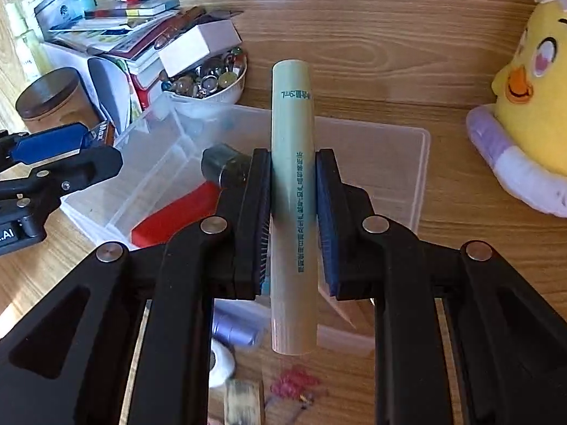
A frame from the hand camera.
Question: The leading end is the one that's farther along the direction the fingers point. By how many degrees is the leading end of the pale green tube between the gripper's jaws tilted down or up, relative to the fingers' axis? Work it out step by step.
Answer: Ends: upper (290, 59); lower (295, 355)
Axis, lower to upper (right, down, forward): [-0.01, -1.00, 0.00]
Fingers: [0.01, -0.61, 0.79]
Result: 52 degrees up

